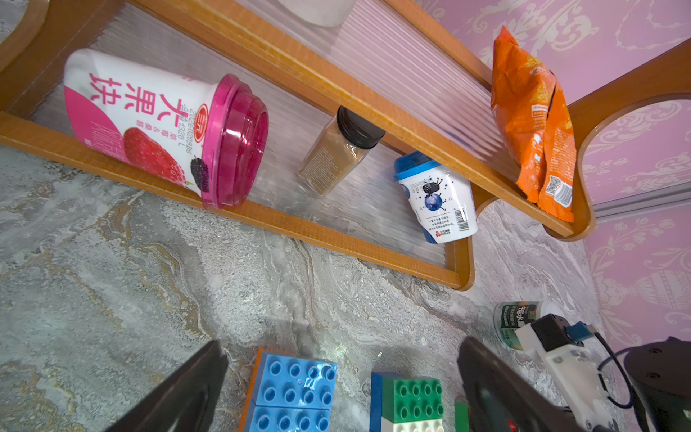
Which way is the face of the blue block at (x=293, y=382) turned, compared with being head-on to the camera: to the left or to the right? To the right
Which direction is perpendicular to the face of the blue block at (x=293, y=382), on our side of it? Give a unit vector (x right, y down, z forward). x=0.46, y=-0.30, z=-0.84
